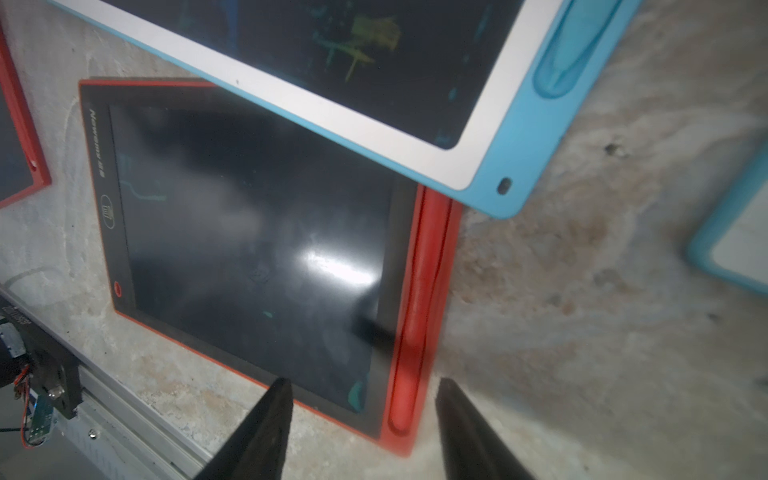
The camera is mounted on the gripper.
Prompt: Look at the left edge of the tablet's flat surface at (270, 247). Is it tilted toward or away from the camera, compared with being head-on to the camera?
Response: Away.

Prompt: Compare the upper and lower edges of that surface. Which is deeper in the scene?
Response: Lower.

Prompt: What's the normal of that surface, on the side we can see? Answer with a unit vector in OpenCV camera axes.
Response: x=-0.31, y=0.25, z=-0.91

